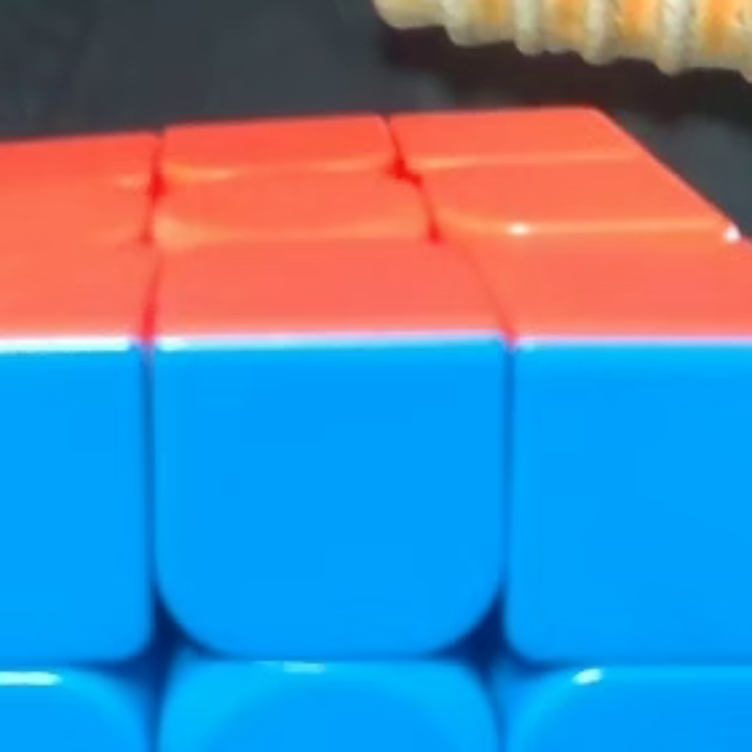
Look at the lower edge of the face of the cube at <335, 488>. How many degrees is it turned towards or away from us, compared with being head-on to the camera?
24° away
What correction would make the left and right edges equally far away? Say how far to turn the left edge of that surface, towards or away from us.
Turn it 5° away from us
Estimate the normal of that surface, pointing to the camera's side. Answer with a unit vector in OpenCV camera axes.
[0.11, 0.35, -0.93]
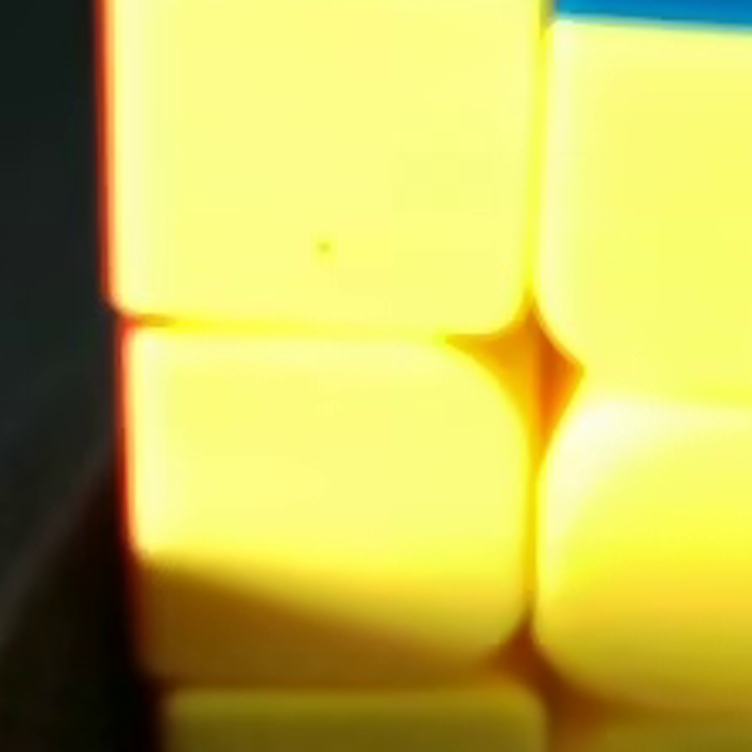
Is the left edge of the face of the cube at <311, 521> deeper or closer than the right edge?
Deeper
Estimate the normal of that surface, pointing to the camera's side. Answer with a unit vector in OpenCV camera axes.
[-0.14, 0.60, -0.79]
